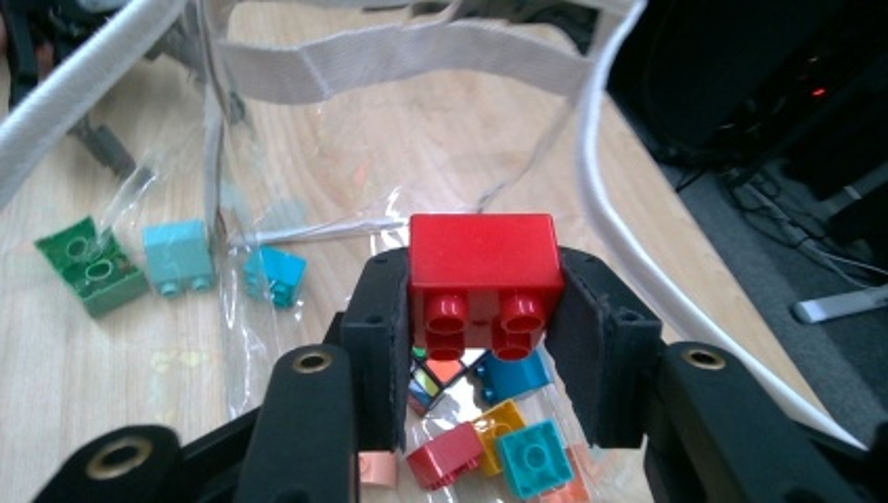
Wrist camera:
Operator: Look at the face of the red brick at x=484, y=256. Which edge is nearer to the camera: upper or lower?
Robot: Lower
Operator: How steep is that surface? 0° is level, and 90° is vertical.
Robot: 15 degrees
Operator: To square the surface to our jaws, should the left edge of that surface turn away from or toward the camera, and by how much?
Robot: Turn it 1 degree away from the camera
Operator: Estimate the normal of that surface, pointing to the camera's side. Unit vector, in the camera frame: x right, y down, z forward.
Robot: [0.02, -0.55, -0.83]
